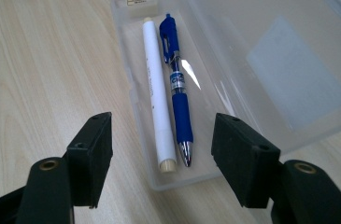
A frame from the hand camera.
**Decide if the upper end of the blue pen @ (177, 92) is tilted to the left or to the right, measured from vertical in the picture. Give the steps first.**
Ends: upper (165, 14); lower (189, 166)
Result: to the left

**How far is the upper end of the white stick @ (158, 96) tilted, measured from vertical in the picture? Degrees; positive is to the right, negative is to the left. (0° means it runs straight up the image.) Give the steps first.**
Ends: upper (147, 18); lower (168, 171)
Result: -8

